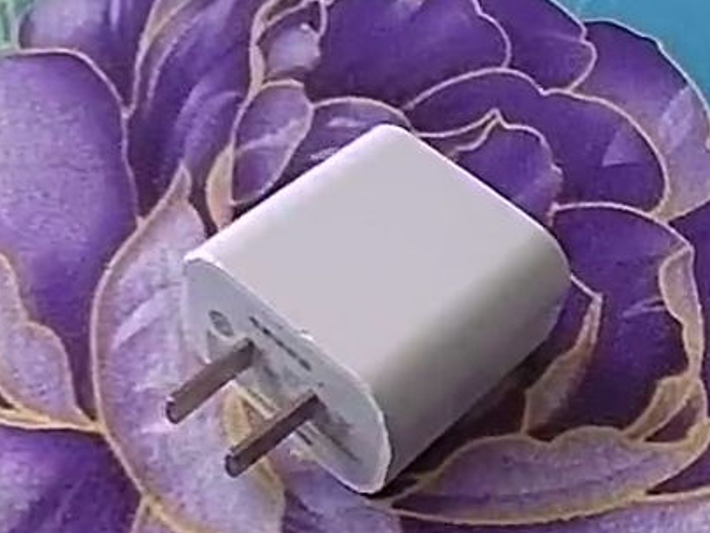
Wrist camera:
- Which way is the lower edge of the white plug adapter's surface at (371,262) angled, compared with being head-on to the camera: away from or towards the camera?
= Towards the camera.
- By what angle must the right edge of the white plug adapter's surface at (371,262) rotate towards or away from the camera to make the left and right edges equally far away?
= Turn it 8° towards the camera.
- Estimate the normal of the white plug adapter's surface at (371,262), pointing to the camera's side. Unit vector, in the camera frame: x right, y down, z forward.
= [0.09, -0.65, -0.76]
